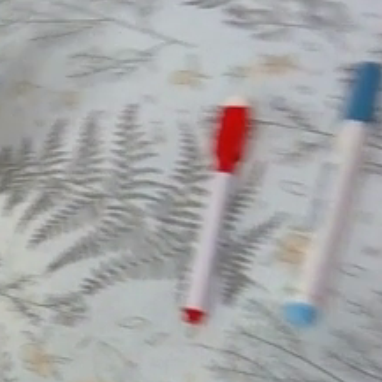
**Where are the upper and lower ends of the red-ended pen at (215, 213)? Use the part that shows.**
(241, 99) and (190, 323)

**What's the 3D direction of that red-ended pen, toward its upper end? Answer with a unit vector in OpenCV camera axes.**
x=0.18, y=-0.90, z=0.40

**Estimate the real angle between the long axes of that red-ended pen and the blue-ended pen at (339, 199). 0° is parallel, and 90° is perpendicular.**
3°.

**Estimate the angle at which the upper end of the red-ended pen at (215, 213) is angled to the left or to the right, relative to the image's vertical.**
Right by 13°.

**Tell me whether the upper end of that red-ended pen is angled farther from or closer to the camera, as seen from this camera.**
Farther.

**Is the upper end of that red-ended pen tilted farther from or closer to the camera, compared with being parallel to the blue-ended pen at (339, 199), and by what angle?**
Closer by 1°.

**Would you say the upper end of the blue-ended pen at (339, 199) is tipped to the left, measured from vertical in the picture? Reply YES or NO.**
NO

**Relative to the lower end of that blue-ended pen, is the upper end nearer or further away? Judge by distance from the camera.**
Further away.

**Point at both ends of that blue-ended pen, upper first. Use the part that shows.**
(374, 62) and (305, 327)

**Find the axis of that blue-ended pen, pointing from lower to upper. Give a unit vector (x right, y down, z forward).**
x=0.24, y=-0.88, z=0.41

